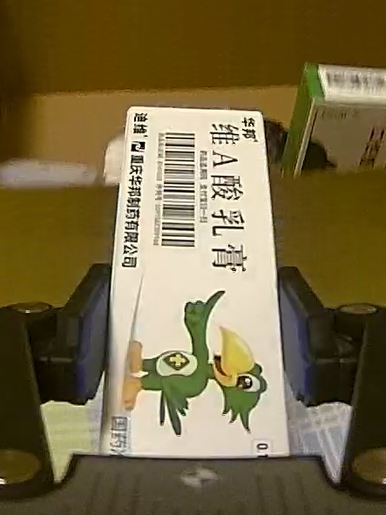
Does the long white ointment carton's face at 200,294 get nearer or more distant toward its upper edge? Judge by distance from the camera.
more distant

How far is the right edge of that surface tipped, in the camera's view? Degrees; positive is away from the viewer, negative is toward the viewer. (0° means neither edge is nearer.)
4

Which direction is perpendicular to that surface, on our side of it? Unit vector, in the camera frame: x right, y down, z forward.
x=0.05, y=-0.54, z=-0.84

